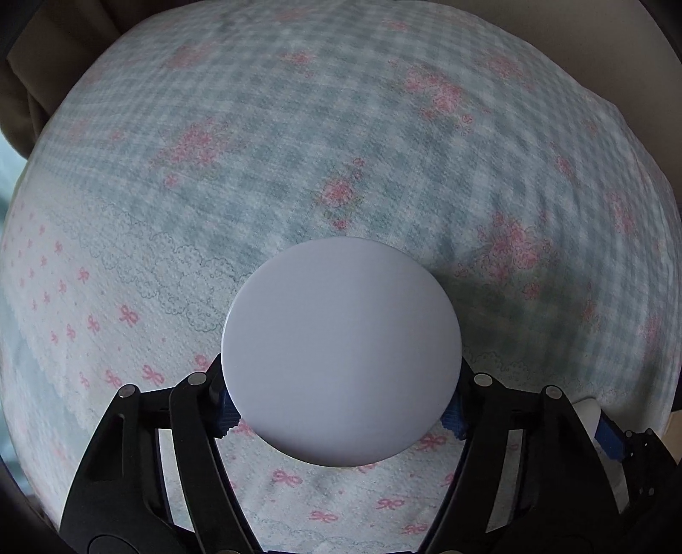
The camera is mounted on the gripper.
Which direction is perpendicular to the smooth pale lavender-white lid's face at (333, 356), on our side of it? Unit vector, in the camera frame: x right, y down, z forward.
(-0.01, -0.20, -0.98)
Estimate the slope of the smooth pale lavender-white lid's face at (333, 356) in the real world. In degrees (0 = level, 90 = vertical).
6 degrees.
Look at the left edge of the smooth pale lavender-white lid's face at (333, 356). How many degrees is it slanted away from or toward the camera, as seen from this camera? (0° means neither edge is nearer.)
Away from the camera by 2 degrees.
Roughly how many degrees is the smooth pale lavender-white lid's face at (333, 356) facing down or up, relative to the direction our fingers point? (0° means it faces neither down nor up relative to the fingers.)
Up by 30 degrees.
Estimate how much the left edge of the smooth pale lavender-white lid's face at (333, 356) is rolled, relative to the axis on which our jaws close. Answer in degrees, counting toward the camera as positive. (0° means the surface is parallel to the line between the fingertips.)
-1
